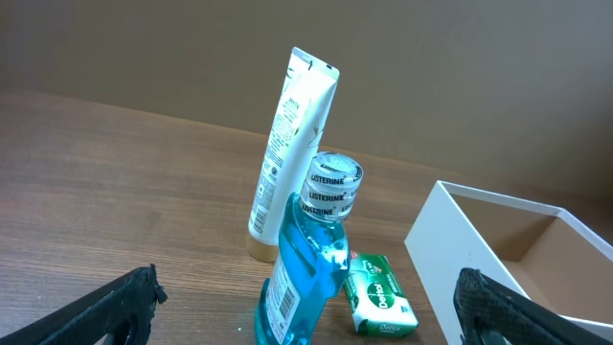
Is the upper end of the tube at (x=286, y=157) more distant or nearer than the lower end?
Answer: Nearer.
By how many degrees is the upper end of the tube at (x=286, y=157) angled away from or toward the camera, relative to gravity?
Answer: Away from the camera by 3°.
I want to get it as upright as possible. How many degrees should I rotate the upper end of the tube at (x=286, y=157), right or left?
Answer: Turn it left by 5°.
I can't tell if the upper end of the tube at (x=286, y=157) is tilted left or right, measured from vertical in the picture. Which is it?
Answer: Right.
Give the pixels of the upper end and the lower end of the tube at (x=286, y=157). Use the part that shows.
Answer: (x=321, y=56) and (x=251, y=257)
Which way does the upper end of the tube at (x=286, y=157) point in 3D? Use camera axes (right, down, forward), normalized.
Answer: [0.33, -0.84, -0.42]
